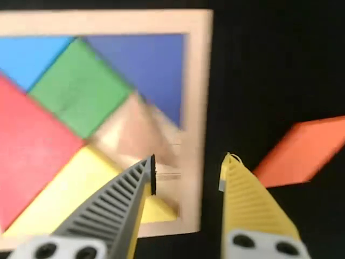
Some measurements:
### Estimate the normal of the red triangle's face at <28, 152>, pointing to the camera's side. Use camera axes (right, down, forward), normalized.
[0.08, 0.27, -0.96]

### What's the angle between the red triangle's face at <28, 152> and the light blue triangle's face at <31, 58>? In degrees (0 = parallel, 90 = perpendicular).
1°

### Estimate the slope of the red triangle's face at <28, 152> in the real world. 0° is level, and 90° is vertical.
2°

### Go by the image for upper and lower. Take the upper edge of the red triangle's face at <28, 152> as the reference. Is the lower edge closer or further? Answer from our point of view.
Further

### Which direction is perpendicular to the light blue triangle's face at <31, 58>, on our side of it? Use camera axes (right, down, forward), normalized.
[0.08, 0.29, -0.95]

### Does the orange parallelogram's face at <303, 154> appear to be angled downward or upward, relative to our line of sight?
Down

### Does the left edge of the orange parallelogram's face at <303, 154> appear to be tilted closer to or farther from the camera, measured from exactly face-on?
Closer

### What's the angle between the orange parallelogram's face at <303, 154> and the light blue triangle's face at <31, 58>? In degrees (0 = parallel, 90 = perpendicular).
1°

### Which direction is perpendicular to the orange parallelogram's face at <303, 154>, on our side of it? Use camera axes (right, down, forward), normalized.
[0.09, 0.28, -0.96]

